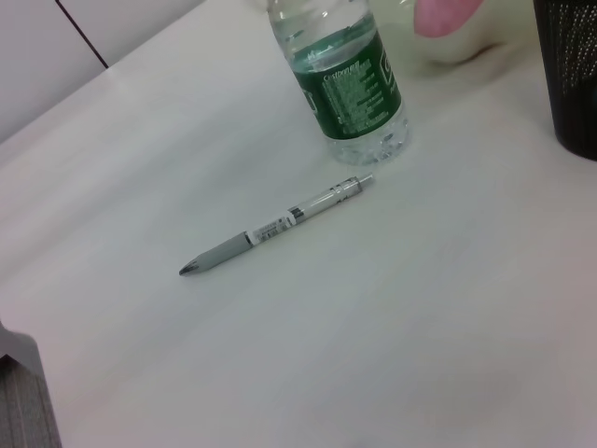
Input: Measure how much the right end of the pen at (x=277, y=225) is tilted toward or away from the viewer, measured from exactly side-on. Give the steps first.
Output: Ends: right (x=373, y=176); left (x=180, y=275)
Axis, left to right (right, down, forward): [0.89, -0.45, -0.11]
Result: 8° toward the viewer.
